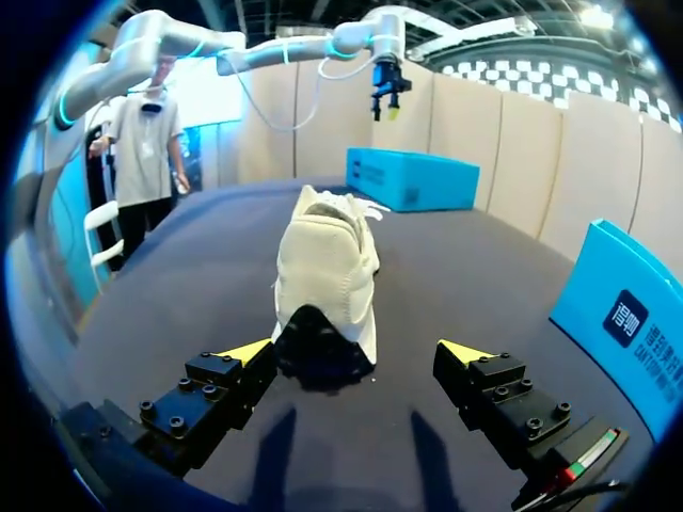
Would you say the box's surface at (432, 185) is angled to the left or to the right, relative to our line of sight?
To the right
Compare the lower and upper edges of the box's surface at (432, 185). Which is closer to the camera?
The upper edge
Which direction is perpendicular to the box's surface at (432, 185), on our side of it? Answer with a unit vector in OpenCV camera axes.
(0.34, 0.47, -0.82)
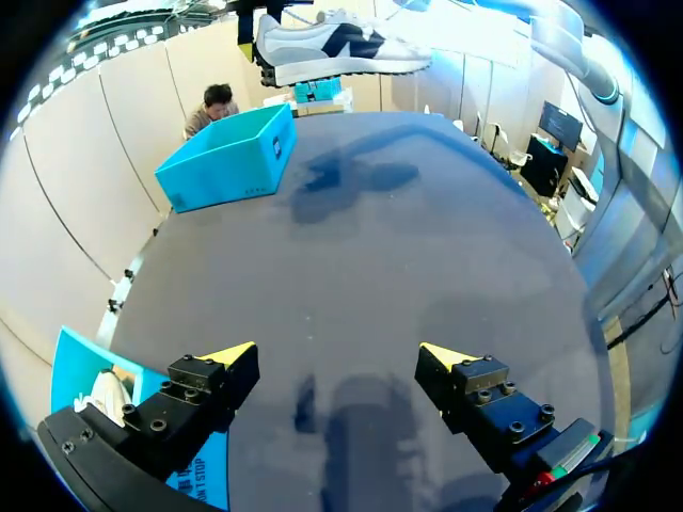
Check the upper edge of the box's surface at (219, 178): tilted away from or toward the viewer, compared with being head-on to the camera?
Toward the viewer
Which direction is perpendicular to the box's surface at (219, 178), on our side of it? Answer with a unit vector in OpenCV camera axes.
(0.04, 0.78, -0.62)
